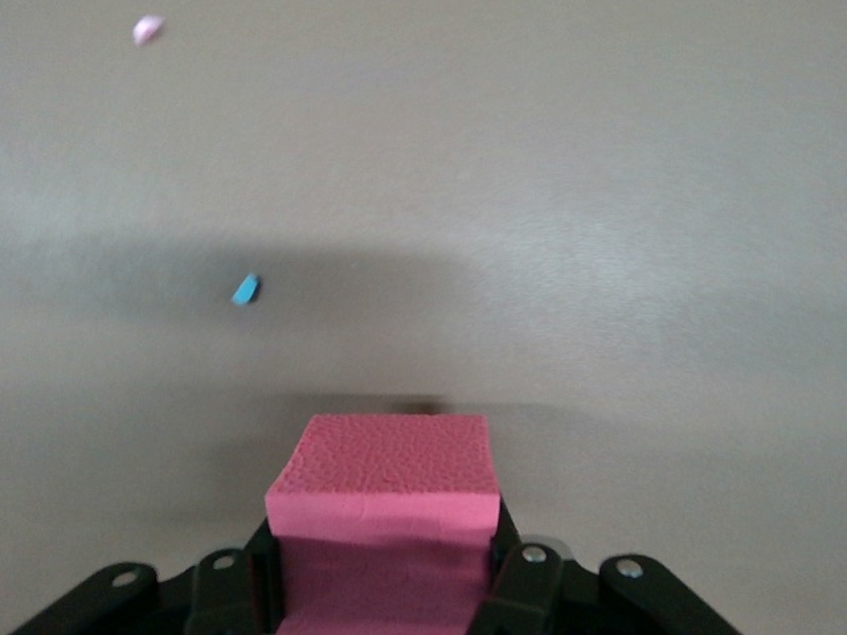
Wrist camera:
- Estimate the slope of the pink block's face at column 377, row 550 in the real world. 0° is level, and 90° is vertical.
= 3 degrees
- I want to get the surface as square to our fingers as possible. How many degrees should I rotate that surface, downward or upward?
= Turn it upward by 1 degree
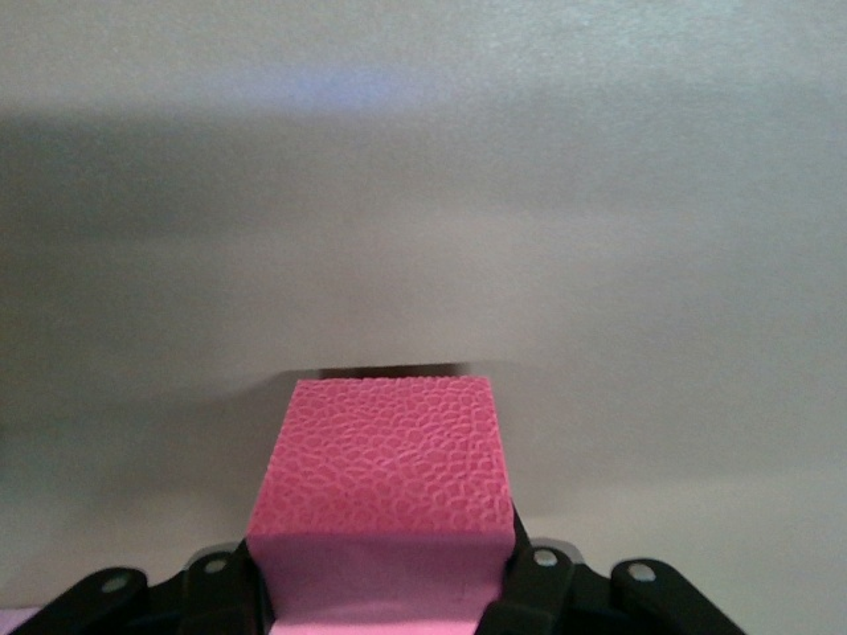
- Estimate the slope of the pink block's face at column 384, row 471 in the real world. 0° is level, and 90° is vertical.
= 84 degrees
